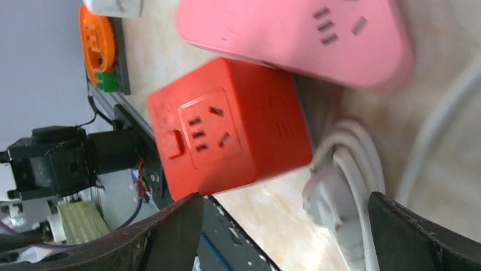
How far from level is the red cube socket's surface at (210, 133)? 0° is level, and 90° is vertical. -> 21 degrees
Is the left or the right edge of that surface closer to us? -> Right
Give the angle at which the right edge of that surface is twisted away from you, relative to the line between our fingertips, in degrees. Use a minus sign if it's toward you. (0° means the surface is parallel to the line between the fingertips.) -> -26
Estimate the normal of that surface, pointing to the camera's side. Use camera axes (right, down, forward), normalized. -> x=-0.58, y=0.03, z=-0.81
